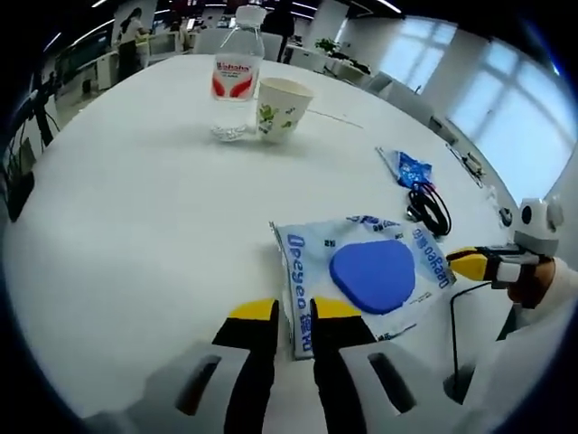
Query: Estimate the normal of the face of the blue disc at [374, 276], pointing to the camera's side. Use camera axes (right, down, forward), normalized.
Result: x=0.24, y=-0.57, z=-0.78
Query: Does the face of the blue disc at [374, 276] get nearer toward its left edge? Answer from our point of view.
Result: yes
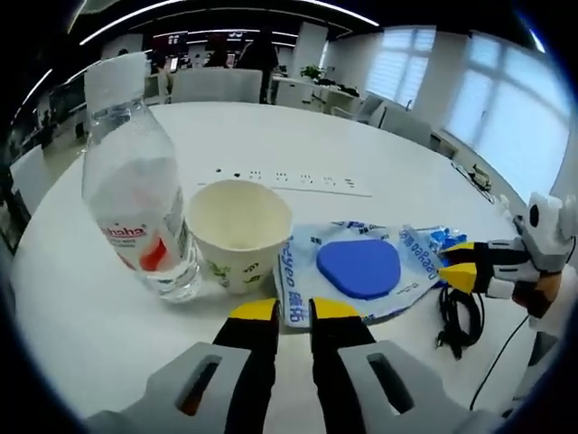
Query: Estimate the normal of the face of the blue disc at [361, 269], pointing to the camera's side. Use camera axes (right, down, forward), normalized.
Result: x=0.19, y=-0.70, z=-0.69
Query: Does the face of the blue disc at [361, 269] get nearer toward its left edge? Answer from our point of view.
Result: yes
